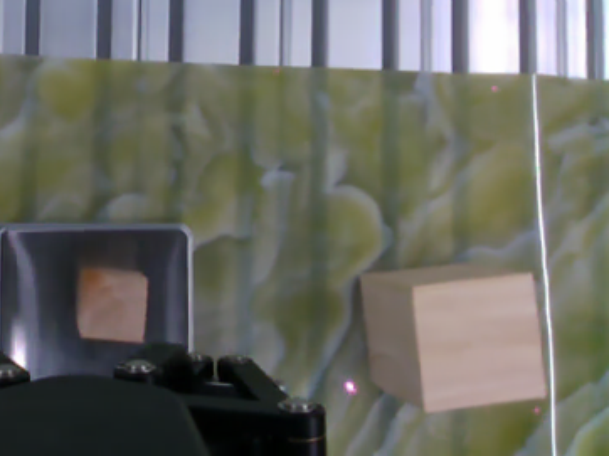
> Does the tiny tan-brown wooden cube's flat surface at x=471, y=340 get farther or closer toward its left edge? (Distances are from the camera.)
Closer.
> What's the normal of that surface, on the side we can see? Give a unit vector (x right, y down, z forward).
x=0.34, y=0.04, z=-0.94
